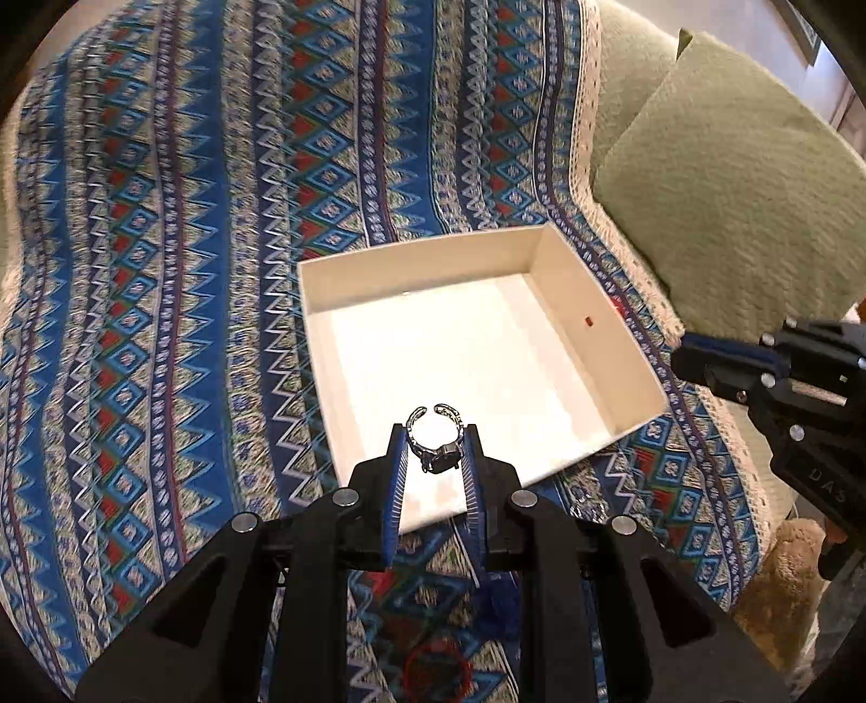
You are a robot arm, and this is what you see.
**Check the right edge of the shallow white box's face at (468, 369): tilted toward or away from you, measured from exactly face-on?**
Away from me.

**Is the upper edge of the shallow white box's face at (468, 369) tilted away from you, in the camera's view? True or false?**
True.

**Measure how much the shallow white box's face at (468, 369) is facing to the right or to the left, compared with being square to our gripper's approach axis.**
8 degrees to the right.

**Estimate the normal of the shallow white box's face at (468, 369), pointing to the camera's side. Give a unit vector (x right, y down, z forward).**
(0.12, -0.49, -0.86)

